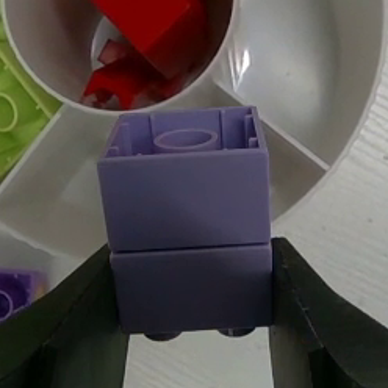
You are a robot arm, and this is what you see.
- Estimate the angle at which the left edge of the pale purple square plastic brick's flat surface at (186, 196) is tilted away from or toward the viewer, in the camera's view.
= Away from the viewer by 3°.
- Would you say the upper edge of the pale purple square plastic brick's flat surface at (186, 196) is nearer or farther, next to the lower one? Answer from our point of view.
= Nearer.
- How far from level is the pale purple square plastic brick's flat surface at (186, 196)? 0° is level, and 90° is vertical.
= 21°.
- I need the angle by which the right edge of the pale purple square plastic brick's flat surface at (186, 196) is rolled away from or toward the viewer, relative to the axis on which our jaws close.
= 0°.
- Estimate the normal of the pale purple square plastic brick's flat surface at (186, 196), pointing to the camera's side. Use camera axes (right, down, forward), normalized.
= [-0.04, 0.41, -0.91]
